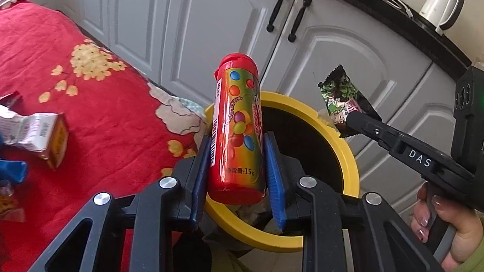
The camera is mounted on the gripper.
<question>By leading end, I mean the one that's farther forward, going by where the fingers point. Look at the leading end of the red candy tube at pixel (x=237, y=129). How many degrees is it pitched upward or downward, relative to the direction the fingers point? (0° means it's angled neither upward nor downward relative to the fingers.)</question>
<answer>Upward by 35°</answer>
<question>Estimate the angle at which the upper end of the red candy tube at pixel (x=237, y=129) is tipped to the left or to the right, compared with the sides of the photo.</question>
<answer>0°</answer>
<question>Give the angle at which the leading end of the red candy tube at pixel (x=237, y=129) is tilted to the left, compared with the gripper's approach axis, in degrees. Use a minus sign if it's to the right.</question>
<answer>-1</answer>
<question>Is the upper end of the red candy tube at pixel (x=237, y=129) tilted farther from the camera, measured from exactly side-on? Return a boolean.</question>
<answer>True</answer>
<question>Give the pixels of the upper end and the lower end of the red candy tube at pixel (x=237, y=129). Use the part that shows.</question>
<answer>(x=237, y=53) and (x=236, y=204)</answer>
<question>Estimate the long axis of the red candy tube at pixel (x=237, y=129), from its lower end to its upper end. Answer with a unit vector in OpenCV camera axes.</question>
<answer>x=-0.01, y=-0.88, z=0.47</answer>
